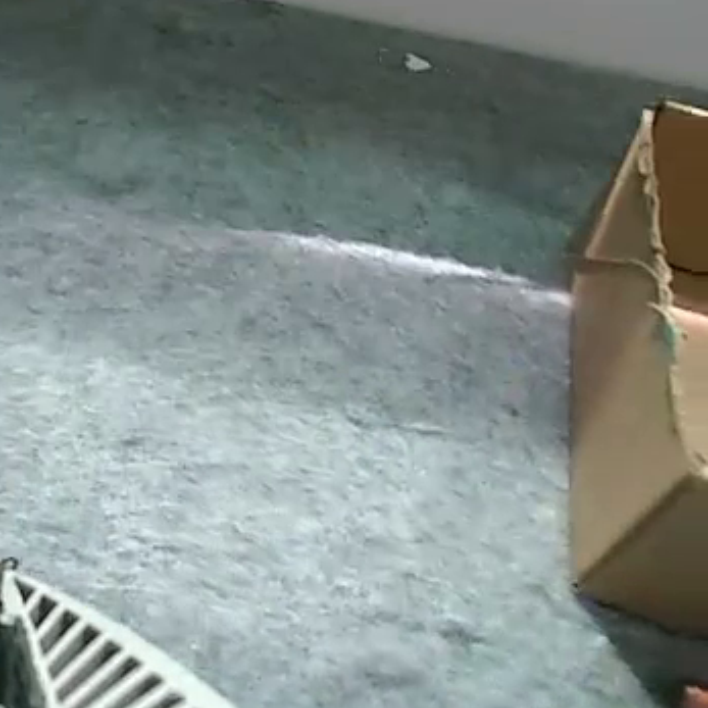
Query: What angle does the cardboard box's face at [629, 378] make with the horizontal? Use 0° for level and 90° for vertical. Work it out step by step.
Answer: Normal (right, down, forward): [-0.96, -0.27, -0.09]
Up: [0.32, -0.68, -0.66]
Result: 86°
